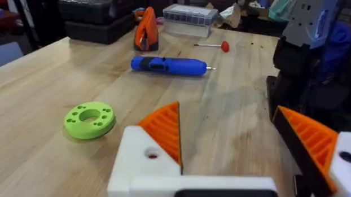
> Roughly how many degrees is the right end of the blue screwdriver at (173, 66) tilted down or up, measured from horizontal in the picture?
3° down
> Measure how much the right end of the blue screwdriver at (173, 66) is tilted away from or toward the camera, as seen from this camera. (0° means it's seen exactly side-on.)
7° toward
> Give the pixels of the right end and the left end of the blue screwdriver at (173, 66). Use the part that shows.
(215, 68) and (131, 63)
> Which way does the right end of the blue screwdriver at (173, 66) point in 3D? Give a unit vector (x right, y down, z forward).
(0.99, 0.07, -0.10)
